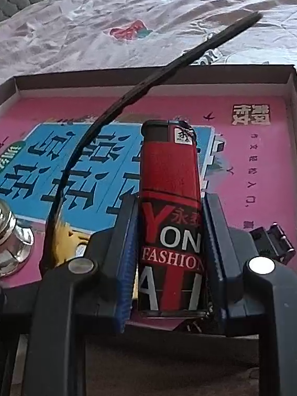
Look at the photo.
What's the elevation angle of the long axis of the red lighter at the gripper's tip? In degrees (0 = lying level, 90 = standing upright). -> 18°.
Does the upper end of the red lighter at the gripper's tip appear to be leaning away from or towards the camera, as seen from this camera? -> Away.
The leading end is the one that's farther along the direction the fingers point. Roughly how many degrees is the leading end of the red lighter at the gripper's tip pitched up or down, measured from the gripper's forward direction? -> Up by 38°.
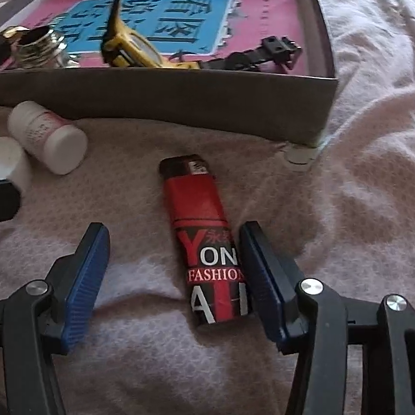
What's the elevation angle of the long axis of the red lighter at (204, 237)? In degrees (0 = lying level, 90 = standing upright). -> 0°.
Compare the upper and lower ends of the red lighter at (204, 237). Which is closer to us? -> Lower.
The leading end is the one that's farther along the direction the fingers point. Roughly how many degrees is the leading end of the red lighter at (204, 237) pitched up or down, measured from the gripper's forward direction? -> Up by 36°.
